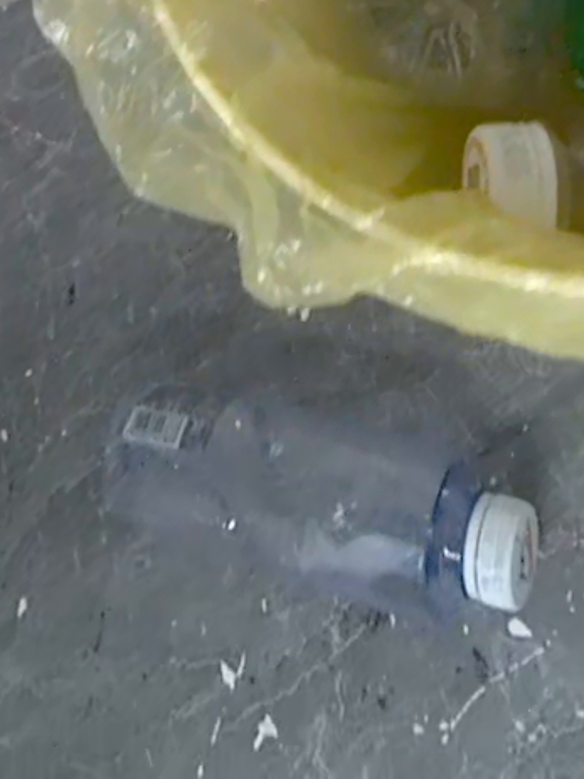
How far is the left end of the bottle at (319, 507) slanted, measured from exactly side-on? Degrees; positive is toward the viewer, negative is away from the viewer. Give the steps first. Ends: left (107, 449); right (535, 567)
Axis, right to left (right, down, forward): x=-0.87, y=-0.19, z=0.45
Result: -25
